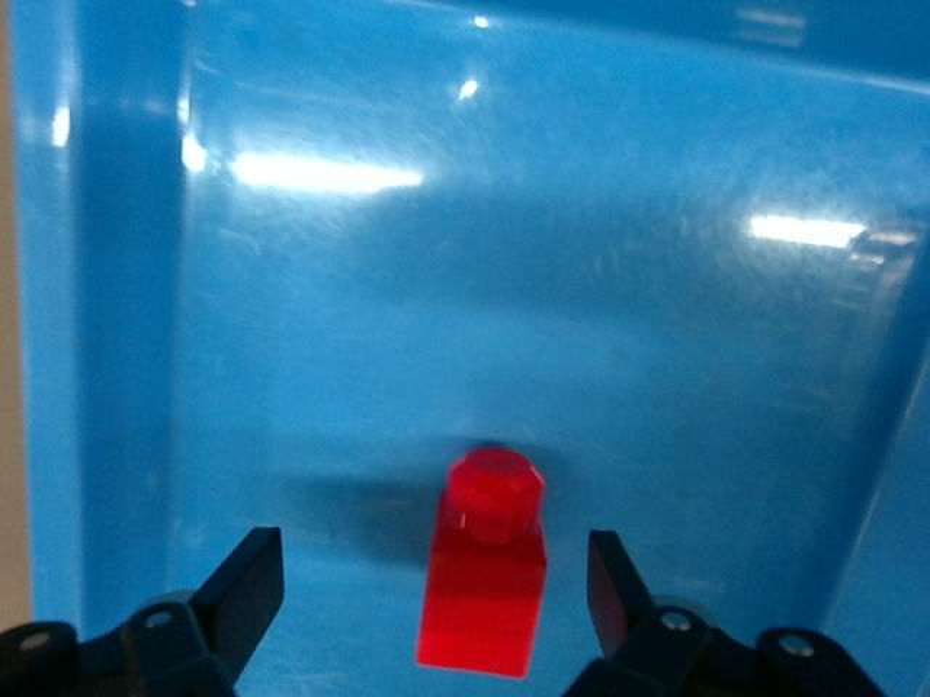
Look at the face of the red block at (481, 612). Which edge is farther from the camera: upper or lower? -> Lower
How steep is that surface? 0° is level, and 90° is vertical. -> 5 degrees
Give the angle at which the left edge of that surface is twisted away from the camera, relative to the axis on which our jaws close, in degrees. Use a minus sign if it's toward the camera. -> 3
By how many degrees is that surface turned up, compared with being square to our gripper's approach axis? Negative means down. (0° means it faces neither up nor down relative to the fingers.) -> -4
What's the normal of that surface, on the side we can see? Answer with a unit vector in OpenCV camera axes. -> [-0.06, 0.15, -0.99]
